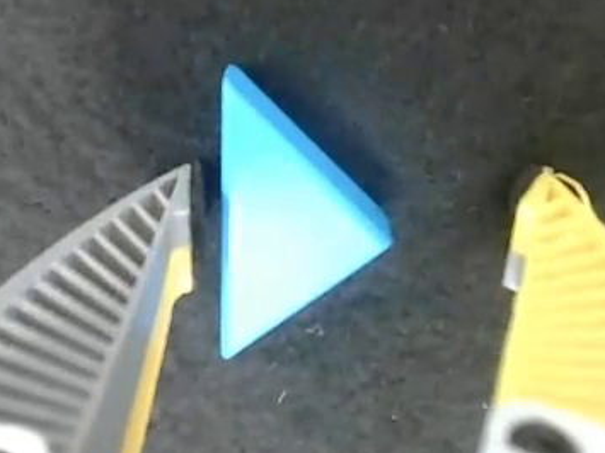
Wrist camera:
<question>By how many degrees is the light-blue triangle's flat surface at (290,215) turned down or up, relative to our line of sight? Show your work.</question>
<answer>Normal (right, down, forward): x=0.01, y=0.48, z=-0.88
Result: down by 28 degrees</answer>
